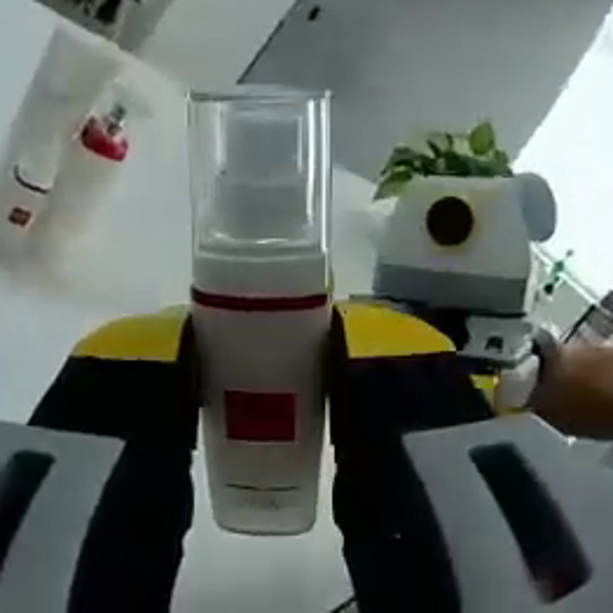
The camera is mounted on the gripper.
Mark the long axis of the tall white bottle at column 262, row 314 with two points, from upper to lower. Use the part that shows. column 261, row 89 and column 261, row 533
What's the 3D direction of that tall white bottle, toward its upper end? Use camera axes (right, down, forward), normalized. x=0.01, y=-0.95, z=-0.33
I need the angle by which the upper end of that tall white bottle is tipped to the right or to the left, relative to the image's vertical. 0°
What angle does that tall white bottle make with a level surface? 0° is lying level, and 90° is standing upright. 52°
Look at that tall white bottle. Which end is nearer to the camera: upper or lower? upper
